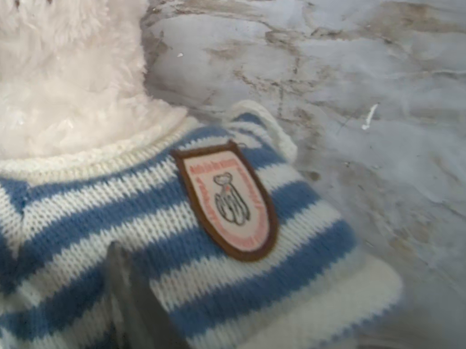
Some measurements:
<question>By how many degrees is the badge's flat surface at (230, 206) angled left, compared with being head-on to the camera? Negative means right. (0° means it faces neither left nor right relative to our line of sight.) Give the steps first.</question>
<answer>Normal (right, down, forward): x=0.59, y=-0.27, z=-0.76
Result: -37</answer>
